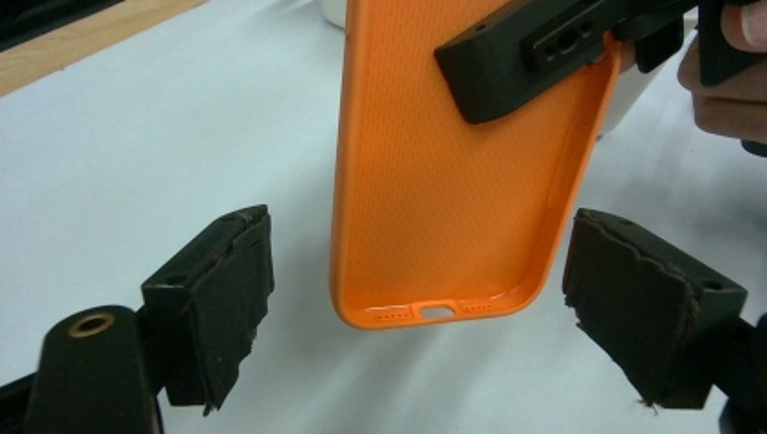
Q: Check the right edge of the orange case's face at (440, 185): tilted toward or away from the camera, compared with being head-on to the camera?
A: away
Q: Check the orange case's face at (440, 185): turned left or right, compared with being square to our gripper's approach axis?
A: right
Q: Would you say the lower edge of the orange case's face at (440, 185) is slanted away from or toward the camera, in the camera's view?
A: away
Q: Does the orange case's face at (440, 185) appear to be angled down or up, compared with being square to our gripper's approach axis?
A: down
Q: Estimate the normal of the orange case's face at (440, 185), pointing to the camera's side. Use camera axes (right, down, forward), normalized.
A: x=0.25, y=0.44, z=-0.86
